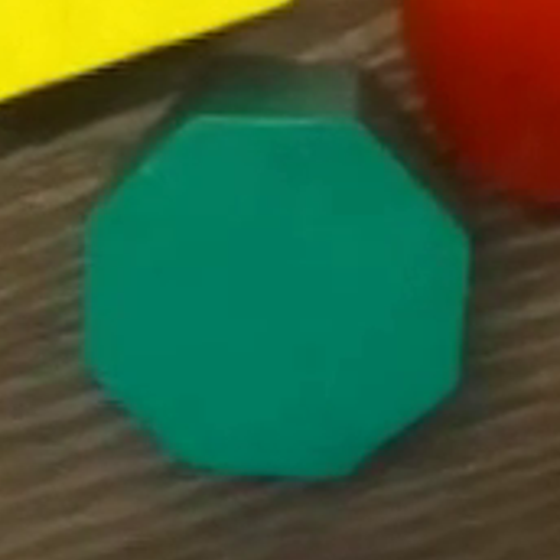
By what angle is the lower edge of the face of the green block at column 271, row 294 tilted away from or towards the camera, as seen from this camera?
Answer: Away by 10°
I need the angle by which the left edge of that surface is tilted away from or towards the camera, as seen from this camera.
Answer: Away by 2°
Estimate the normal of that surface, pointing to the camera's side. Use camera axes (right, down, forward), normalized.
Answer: (-0.03, 0.17, -0.99)
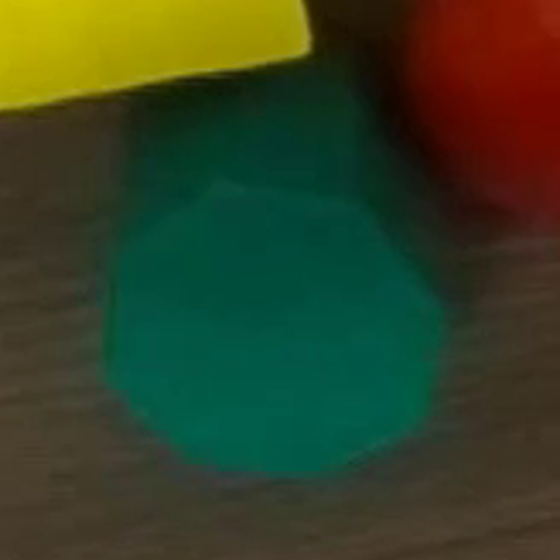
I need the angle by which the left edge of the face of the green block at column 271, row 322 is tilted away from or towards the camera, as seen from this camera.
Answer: Away by 3°
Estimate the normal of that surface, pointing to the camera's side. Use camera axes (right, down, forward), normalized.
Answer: (-0.05, 0.51, -0.86)
